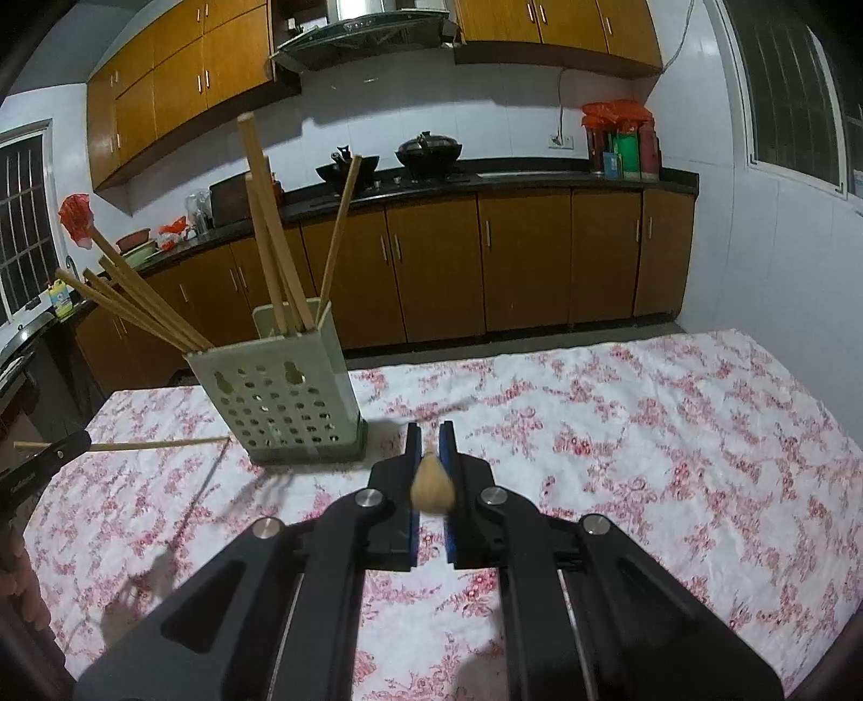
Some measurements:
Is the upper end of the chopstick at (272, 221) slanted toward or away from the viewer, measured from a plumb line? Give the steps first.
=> Ends: upper (245, 112); lower (309, 330)
Axis, lower to upper (right, down, forward): [0.08, -0.51, -0.85]
Up: [-0.11, -0.85, -0.52]
Result: toward
